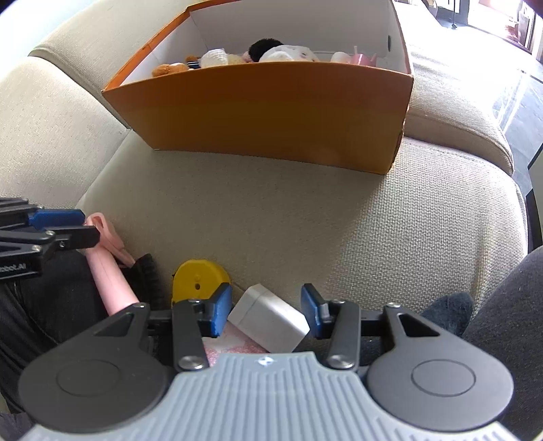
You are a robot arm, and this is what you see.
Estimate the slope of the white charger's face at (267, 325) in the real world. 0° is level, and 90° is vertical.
18°
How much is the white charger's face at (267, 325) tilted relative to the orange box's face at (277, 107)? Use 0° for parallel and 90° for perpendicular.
74°
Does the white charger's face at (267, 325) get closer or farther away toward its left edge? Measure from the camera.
farther away
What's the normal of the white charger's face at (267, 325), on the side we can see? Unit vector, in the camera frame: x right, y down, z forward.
[-0.33, -0.14, -0.94]
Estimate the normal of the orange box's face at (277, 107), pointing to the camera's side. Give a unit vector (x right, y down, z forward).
[-0.27, 0.90, -0.34]
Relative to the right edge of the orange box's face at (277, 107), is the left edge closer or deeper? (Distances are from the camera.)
deeper
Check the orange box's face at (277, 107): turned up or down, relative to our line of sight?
down
